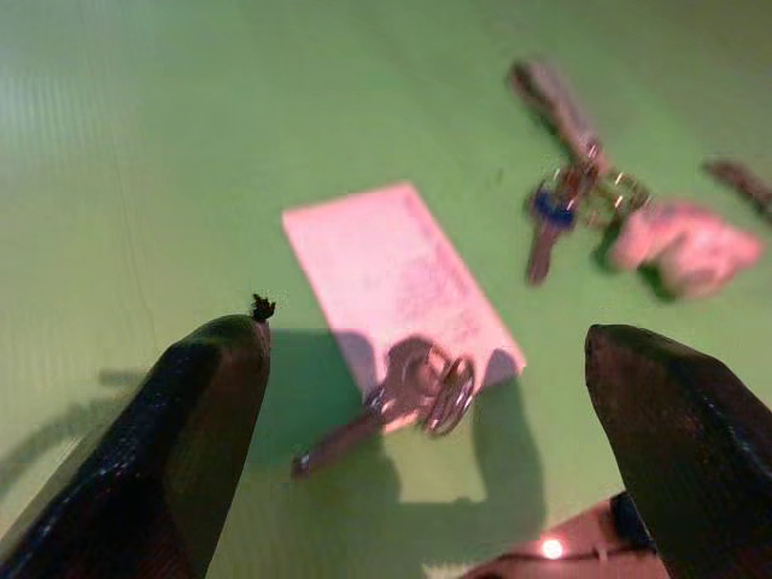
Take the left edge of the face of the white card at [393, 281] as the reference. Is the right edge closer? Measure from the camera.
no
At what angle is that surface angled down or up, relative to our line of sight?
35 deg up
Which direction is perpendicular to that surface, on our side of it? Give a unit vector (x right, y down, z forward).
(0.15, -0.55, -0.82)
